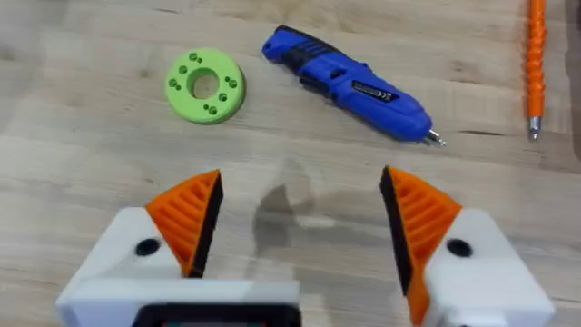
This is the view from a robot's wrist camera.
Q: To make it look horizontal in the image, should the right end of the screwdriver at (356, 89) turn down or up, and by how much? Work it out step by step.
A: Ends: right (444, 146); left (270, 33)
Result: turn it 33 degrees up
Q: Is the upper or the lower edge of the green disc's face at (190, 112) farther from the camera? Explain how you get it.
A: Normal (right, down, forward): x=-0.04, y=-0.12, z=-0.99
Result: the upper edge
